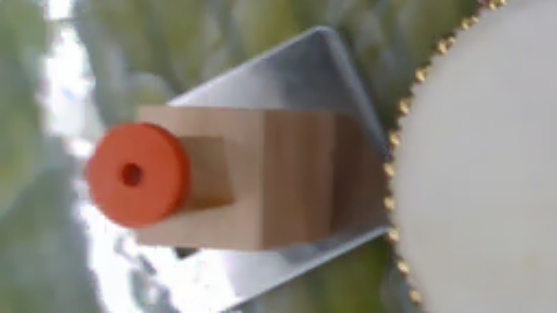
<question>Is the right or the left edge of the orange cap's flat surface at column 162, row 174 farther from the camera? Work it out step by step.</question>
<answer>Normal (right, down, forward): x=-0.49, y=0.01, z=-0.87
Result: Left.</answer>
